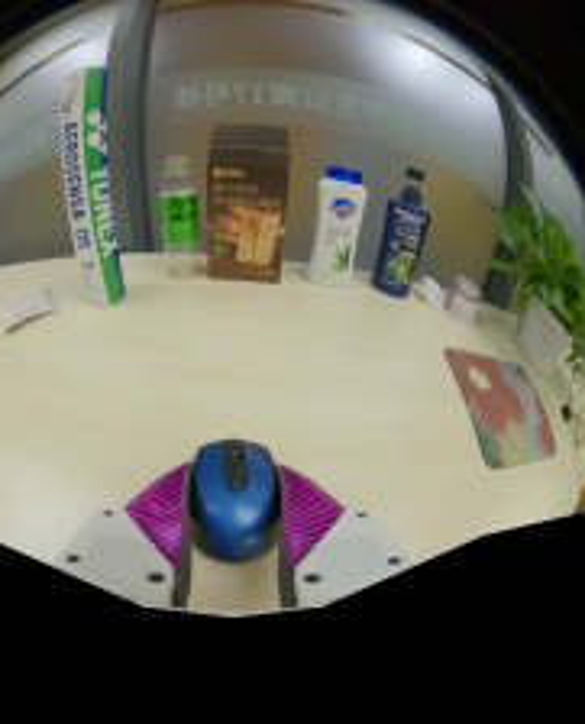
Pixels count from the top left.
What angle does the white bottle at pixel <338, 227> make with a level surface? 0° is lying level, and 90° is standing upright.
89 degrees
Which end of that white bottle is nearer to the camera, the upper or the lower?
upper
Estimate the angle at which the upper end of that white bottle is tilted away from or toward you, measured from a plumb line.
1 degree away
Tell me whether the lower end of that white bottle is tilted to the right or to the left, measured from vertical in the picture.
left
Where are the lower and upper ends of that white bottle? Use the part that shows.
<327, 285> and <346, 169>
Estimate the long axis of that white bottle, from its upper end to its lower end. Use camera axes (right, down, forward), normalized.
[-0.17, 0.74, 0.65]
